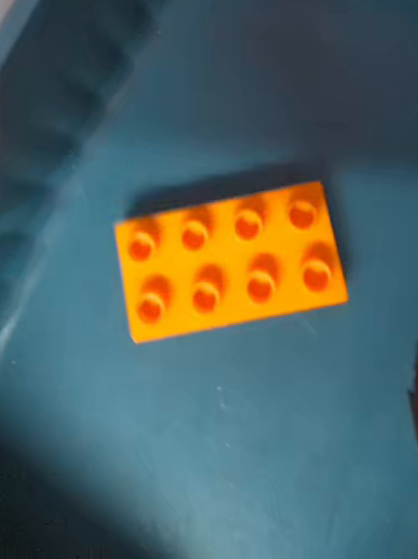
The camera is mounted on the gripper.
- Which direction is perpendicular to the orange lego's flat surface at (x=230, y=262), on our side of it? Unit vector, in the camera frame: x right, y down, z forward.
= [-0.10, 0.17, -0.98]
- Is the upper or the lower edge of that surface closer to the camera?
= Upper
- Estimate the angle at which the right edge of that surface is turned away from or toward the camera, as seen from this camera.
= 4 degrees toward
